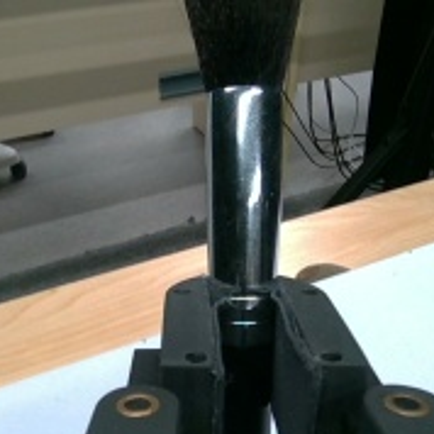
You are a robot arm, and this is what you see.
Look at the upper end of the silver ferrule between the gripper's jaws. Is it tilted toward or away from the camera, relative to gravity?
away from the camera

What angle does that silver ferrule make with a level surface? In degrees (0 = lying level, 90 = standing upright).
59 degrees

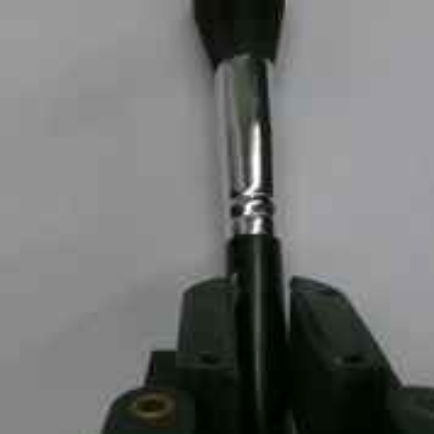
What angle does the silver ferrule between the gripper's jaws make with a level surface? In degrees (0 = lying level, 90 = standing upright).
5 degrees

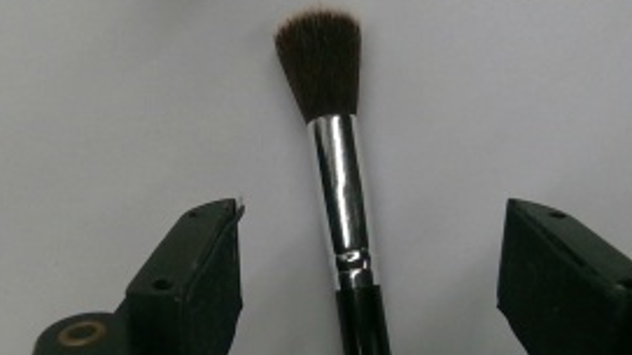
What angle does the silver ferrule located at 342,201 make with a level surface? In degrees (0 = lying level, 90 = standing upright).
0 degrees

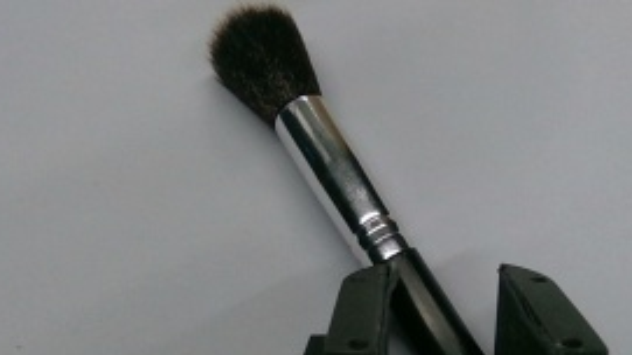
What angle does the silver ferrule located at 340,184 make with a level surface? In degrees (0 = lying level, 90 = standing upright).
4 degrees

